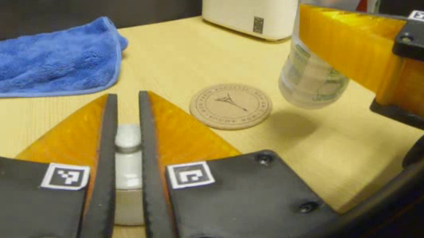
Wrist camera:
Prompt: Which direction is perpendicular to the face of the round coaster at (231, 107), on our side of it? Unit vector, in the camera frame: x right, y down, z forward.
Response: (0.10, -0.72, -0.69)

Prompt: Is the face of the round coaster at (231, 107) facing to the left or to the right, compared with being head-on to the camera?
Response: Right.

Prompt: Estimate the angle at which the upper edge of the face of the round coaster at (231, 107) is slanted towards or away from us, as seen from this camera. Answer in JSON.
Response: {"direction": "away", "degrees": 49}

